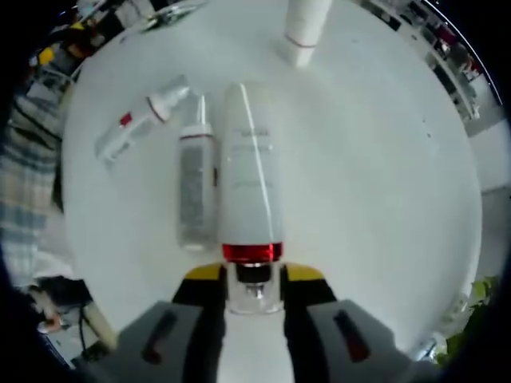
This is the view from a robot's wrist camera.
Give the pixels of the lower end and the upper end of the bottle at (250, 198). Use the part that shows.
(253, 313) and (249, 82)
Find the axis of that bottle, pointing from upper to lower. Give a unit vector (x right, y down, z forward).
(0.02, 0.99, -0.13)
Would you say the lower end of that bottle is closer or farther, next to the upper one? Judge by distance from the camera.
closer
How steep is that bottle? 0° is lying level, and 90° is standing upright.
1°
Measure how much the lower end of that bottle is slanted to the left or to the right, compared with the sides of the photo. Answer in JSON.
{"direction": "right", "degrees": 1}
